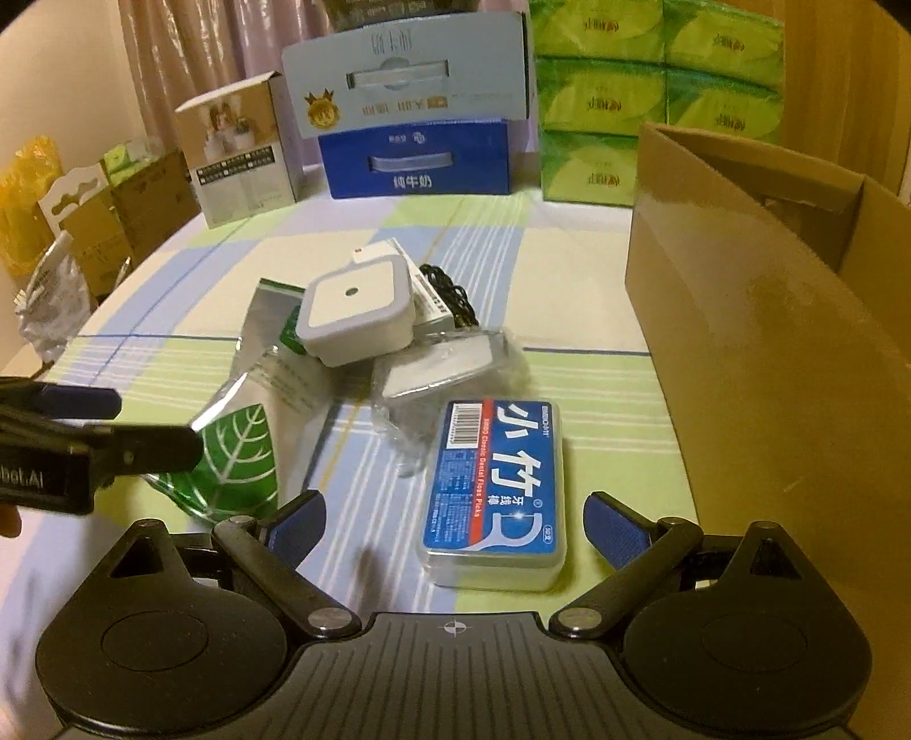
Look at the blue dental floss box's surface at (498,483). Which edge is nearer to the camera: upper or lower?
the lower edge
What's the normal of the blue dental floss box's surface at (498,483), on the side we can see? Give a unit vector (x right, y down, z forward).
[-0.10, -0.74, -0.67]
